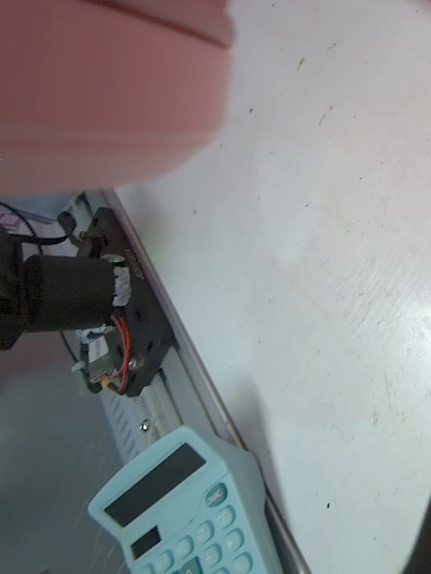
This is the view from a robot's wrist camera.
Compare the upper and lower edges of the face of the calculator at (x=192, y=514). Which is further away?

the lower edge

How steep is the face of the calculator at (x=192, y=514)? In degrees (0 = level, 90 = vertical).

11°

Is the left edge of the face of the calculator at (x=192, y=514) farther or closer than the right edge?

farther

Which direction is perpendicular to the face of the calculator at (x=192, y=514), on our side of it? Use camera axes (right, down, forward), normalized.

x=-0.78, y=0.08, z=-0.61

